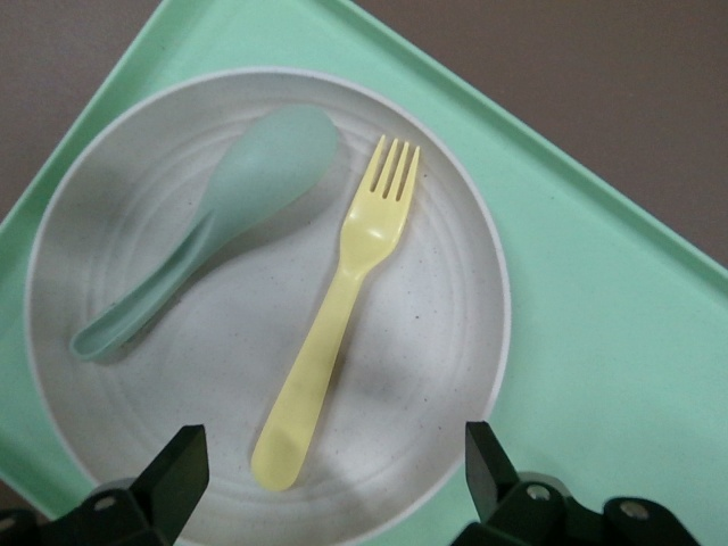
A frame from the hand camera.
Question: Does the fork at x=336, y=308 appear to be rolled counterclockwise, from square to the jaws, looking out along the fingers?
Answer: Nope.

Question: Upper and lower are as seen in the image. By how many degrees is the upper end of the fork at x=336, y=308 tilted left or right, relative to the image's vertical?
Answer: Right by 23°.

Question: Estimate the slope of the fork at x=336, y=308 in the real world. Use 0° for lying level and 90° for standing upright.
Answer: 2°.

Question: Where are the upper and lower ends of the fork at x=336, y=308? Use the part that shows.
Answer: x=406, y=142 and x=262, y=486

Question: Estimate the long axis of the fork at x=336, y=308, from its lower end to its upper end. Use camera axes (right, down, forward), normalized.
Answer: [0.39, -0.92, 0.00]

